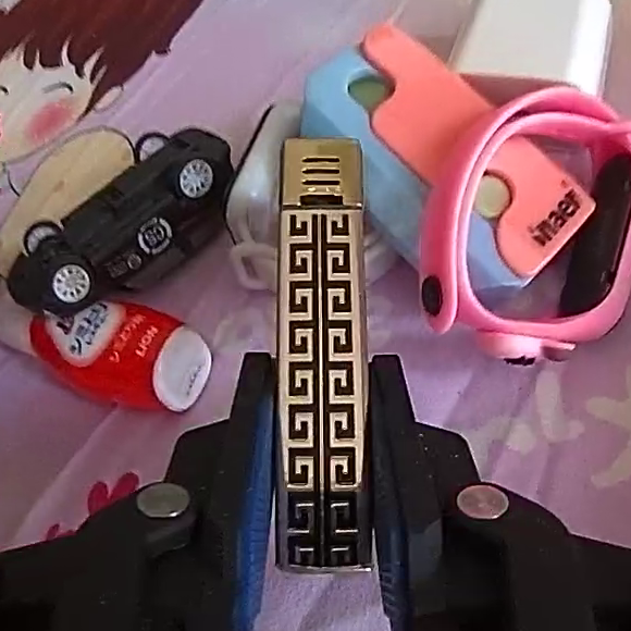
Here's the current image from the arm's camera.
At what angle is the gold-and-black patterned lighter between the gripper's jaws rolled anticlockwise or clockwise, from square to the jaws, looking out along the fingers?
2 deg anticlockwise

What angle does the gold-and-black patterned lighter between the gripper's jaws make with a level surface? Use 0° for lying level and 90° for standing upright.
9 deg

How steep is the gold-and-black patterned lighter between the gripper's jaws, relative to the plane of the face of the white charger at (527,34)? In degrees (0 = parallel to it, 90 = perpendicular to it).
10 deg

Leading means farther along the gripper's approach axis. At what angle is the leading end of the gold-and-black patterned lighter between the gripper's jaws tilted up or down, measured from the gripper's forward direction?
47 deg up

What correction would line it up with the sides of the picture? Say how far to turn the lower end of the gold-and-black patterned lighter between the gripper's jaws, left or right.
turn it 1 deg left

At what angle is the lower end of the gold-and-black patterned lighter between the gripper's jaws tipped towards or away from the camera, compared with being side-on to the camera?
17 deg towards

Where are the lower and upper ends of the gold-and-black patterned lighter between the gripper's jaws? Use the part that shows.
(326,571) and (315,137)

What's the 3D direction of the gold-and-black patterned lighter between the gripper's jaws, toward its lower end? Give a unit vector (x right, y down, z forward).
[0.02, 0.95, -0.31]

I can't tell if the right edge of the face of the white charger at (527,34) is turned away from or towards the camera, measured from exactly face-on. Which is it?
towards

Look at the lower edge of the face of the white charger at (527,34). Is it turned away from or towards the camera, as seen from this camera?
towards

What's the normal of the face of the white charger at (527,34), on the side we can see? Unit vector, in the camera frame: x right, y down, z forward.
[-0.31, -0.46, -0.83]

